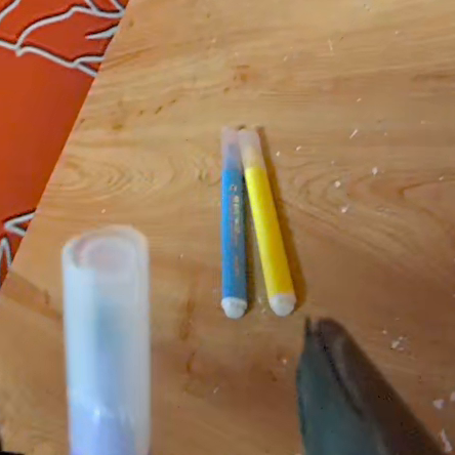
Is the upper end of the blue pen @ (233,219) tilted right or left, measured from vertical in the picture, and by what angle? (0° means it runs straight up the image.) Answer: 1° left
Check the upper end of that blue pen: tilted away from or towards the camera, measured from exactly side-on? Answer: Away from the camera
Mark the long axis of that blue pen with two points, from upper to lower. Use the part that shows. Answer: (231,128) and (236,318)
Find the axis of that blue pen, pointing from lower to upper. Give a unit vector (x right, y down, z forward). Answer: x=0.01, y=-0.83, z=0.56
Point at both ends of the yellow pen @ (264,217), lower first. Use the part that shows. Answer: (284,315) and (245,127)
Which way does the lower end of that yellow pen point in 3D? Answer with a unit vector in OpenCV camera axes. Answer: x=0.10, y=0.74, z=-0.66
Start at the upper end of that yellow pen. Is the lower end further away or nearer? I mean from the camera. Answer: Nearer
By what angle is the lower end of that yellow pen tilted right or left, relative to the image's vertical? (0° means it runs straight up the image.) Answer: 12° right
